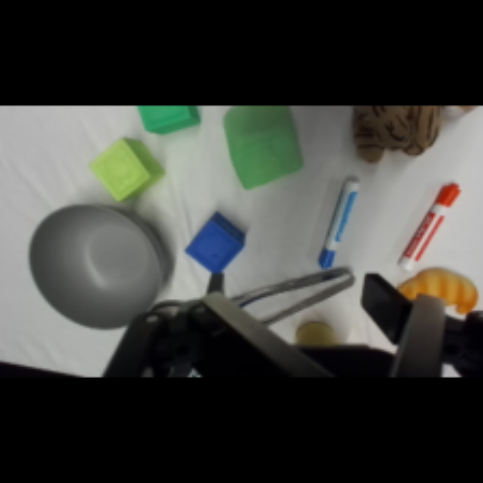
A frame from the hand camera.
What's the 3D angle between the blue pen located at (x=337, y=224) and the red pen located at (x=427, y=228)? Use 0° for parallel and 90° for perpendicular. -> 7 degrees
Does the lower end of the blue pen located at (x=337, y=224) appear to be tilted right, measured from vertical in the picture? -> no
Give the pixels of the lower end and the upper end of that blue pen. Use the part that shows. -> (x=322, y=268) and (x=354, y=177)
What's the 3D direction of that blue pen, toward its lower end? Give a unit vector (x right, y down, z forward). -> (-0.24, 0.94, 0.24)
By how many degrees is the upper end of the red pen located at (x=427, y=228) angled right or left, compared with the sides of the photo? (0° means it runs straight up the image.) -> right by 31 degrees
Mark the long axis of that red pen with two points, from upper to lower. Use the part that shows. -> (x=454, y=183) and (x=404, y=268)
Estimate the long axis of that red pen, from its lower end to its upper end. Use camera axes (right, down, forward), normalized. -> (0.34, -0.90, -0.27)
